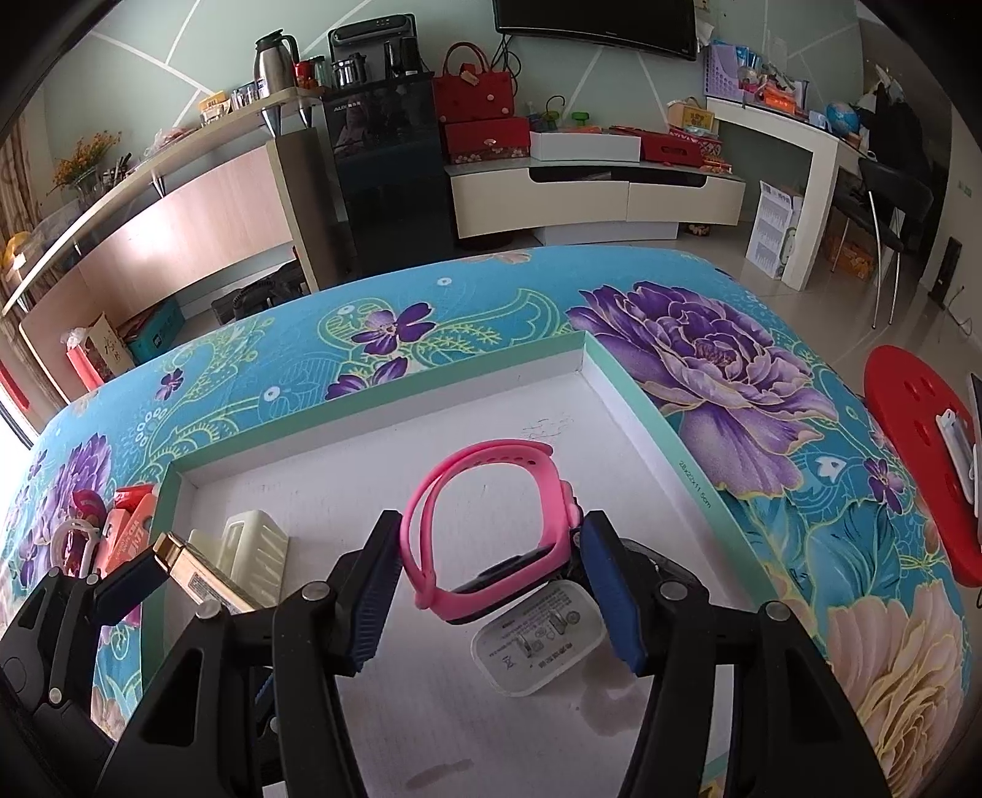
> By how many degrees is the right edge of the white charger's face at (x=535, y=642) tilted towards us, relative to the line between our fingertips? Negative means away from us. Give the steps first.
Normal (right, down, forward): [-0.09, -0.69, -0.72]
Line between the fingertips: [1.00, 0.00, 0.01]
Result: 5
